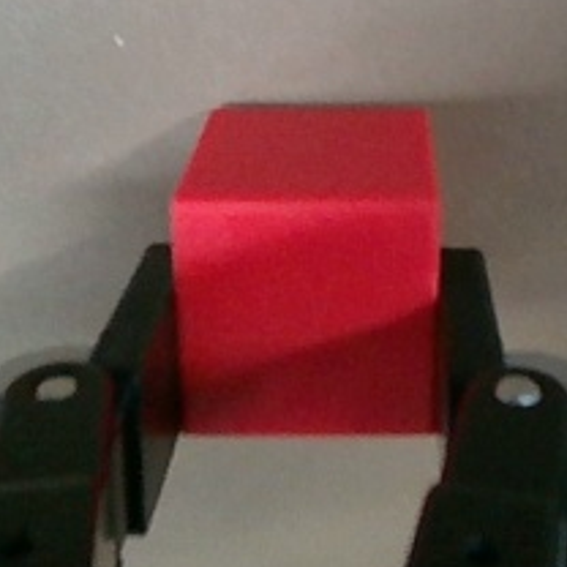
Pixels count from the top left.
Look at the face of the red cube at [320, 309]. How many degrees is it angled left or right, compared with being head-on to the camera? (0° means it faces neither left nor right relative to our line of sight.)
4 deg left.
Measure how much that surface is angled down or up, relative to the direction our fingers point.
3 deg down.
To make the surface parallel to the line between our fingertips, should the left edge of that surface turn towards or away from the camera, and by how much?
0 deg.
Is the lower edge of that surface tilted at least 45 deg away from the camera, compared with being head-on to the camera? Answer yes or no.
No.
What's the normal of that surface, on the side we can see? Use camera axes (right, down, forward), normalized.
[-0.09, 0.43, -0.90]
